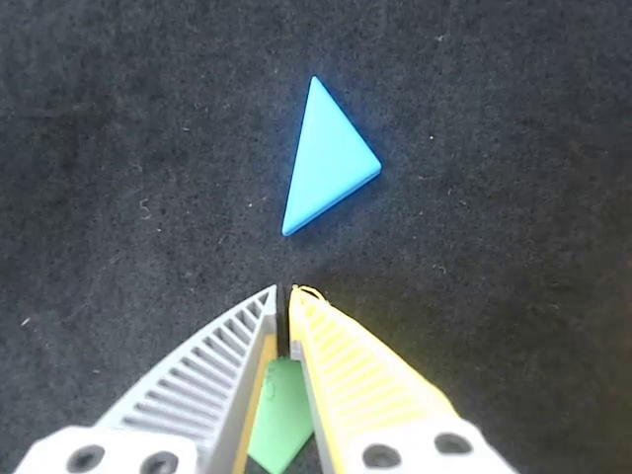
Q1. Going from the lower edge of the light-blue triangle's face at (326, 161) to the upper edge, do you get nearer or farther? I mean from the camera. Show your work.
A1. Normal (right, down, forward): [-0.07, -0.07, -0.99]
Result: farther

